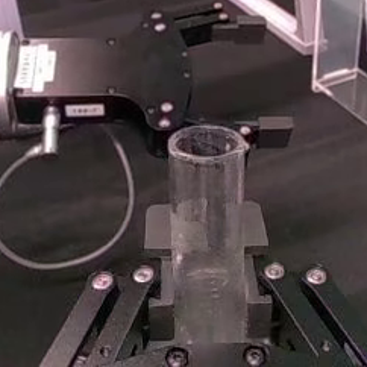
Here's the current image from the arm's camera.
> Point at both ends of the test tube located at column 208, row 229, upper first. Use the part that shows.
column 207, row 126 and column 210, row 342
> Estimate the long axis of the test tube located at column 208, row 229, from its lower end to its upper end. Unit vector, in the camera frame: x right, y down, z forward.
(-0.01, -0.95, -0.31)
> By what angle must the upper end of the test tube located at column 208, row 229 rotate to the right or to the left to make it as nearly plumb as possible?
Turn it 2 degrees left.
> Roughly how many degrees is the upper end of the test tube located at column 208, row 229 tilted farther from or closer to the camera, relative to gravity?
23 degrees farther.
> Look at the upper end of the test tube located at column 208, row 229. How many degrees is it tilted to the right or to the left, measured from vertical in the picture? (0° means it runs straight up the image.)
1 degree left.
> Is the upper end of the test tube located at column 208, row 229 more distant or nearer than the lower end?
Nearer.
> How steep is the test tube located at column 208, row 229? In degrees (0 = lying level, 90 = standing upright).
67 degrees.
